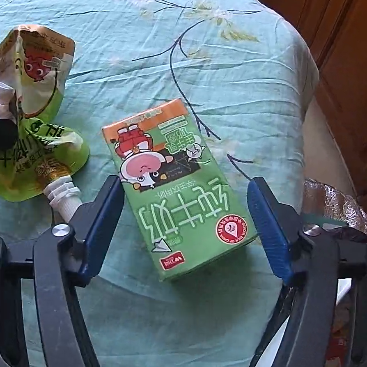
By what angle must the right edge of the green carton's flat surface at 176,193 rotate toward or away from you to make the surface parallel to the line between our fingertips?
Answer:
turn it 3 degrees away from me
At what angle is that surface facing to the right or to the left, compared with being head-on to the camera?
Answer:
4 degrees left
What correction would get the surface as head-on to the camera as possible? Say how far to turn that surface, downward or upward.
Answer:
turn it 18 degrees down
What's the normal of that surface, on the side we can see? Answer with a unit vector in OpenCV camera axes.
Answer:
(-0.05, -0.35, -0.93)
